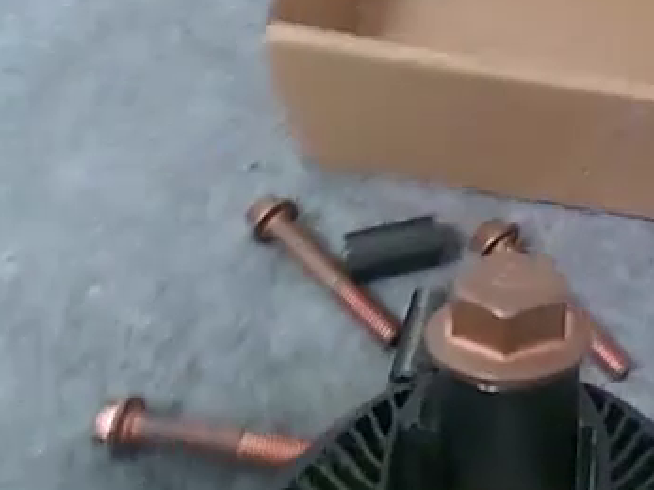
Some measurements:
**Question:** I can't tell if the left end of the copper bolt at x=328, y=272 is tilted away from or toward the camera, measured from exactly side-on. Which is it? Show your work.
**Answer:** Ends: left x=255, y=202; right x=398, y=338
Axis, right to left (right, down, forward): (-0.64, -0.63, 0.44)
Result: Away

